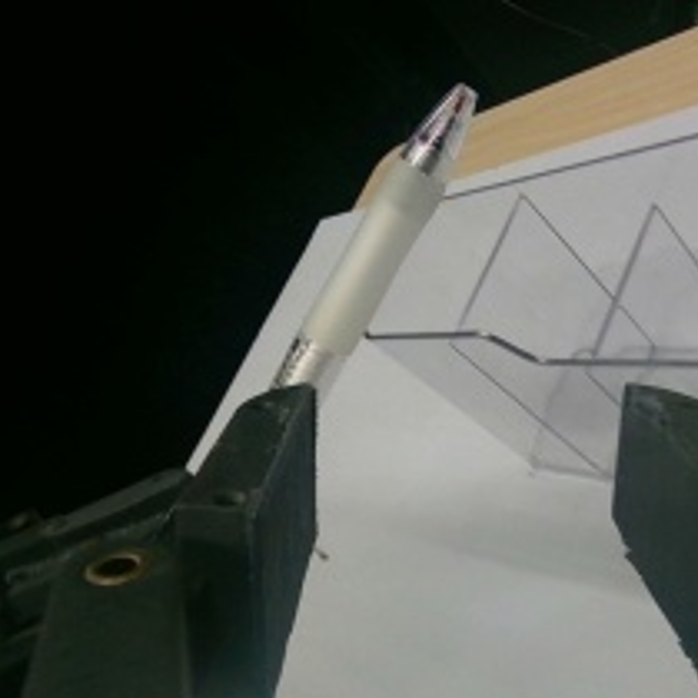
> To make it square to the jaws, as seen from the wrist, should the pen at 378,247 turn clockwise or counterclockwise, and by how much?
Turn it CCW by 30 degrees.
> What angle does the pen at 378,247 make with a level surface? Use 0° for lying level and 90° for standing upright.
13 degrees.
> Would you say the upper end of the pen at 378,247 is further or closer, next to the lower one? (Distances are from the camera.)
Closer.
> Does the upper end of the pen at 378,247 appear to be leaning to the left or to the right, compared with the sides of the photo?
Right.
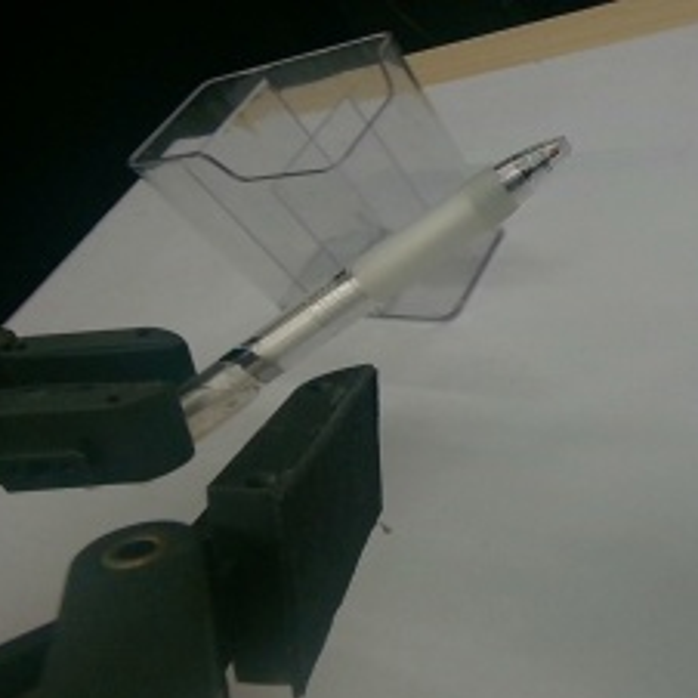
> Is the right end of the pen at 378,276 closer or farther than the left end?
Closer.
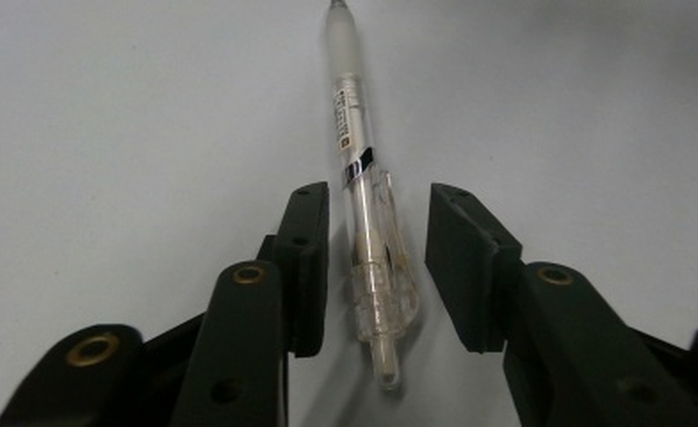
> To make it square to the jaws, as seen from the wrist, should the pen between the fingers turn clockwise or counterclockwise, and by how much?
Turn it CW by 10 degrees.
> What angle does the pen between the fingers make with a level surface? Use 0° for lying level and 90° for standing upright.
4 degrees.
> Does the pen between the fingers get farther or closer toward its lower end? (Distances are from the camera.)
Closer.
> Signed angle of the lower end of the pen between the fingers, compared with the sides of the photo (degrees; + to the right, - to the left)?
10
